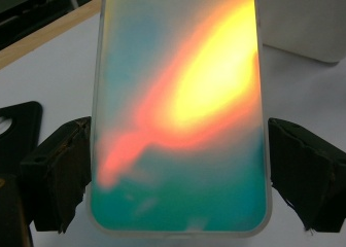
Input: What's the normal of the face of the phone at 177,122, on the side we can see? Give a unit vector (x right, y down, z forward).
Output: x=0.03, y=-0.14, z=-0.99
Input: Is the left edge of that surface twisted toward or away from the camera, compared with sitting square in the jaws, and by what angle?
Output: 2 degrees away
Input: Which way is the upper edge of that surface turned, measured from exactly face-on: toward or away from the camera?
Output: Away
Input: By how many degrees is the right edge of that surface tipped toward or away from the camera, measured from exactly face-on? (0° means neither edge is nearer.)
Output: 3 degrees away
